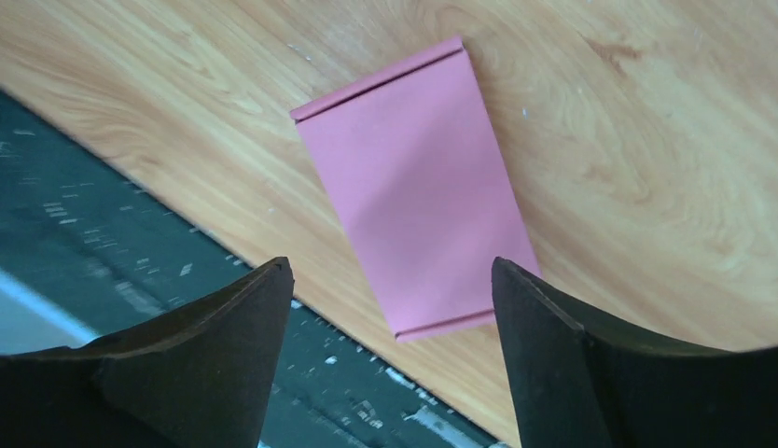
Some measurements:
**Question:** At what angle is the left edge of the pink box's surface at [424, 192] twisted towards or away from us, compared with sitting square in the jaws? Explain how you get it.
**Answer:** Normal (right, down, forward): [-0.15, 0.34, -0.93]
Line between the fingertips: [1.00, -0.01, -0.02]
Result: 8° away from us

